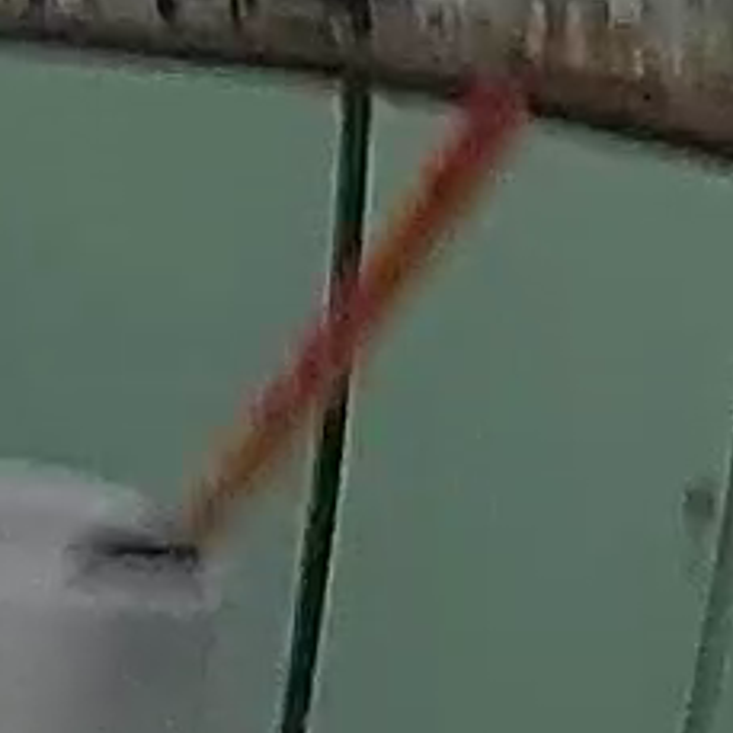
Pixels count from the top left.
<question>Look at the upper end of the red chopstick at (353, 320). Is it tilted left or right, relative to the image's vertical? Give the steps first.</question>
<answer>Ends: upper (520, 90); lower (179, 552)
Result: right</answer>
